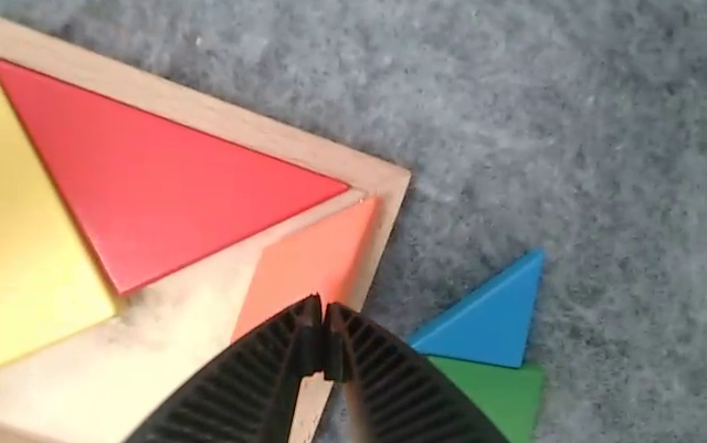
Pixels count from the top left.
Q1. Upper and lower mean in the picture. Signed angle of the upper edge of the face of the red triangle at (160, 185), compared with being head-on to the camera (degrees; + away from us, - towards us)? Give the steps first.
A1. Normal (right, down, forward): x=0.04, y=0.10, z=-0.99
Result: -2

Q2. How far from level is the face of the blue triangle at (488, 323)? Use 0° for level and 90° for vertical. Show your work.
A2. Normal (right, down, forward): x=0.03, y=0.12, z=-0.99
Up: x=0.05, y=0.10, z=-0.99
Result: 1 degree

